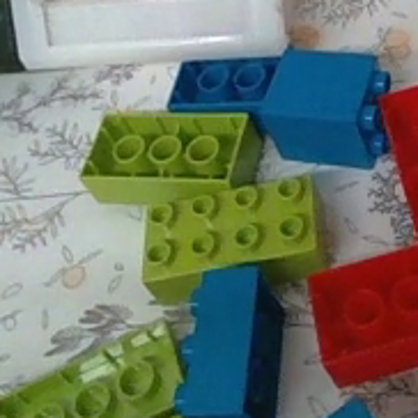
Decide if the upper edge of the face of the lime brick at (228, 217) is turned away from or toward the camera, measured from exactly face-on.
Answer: Away
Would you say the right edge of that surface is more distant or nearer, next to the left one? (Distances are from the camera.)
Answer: Nearer
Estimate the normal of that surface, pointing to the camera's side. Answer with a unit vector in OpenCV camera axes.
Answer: (-0.33, -0.51, -0.79)
